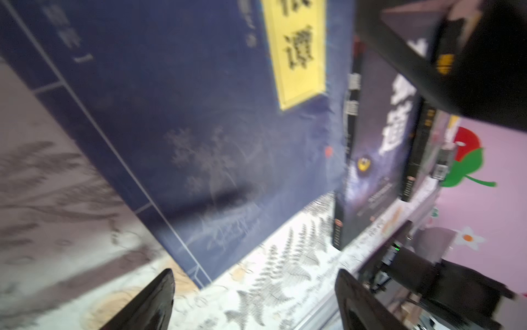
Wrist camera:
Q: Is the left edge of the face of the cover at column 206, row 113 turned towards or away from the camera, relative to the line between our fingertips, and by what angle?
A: Towards the camera by 29°
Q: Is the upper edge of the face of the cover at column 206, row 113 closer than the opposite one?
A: Yes
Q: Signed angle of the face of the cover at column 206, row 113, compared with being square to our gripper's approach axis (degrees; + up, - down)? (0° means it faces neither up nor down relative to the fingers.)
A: -1
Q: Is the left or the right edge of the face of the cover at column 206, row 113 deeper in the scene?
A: The right edge
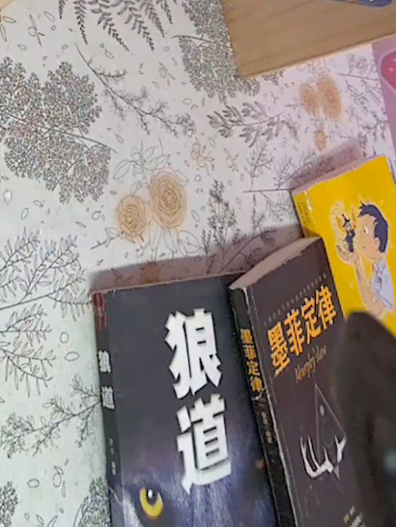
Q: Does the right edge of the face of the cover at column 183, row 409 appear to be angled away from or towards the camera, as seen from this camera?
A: Away from the camera
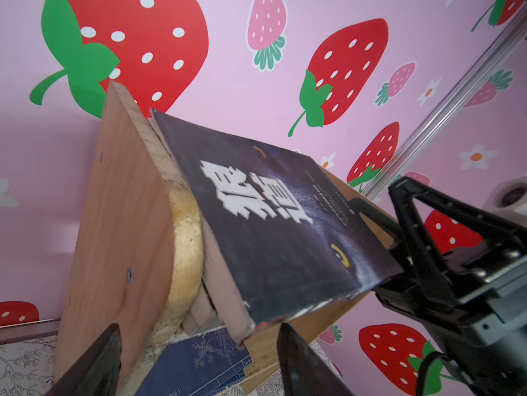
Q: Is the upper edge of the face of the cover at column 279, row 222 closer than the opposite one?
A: No
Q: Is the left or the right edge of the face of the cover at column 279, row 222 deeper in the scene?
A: The right edge
